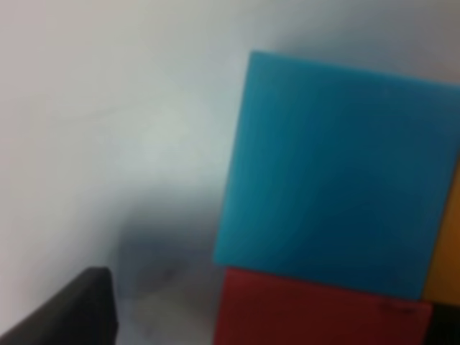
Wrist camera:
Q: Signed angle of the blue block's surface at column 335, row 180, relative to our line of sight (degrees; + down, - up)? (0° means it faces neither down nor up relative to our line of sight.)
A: 8
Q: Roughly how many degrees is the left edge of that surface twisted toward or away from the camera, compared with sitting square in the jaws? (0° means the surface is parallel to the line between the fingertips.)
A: 6° away.
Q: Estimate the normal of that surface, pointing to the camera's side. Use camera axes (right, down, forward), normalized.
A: [-0.09, 0.12, -0.99]
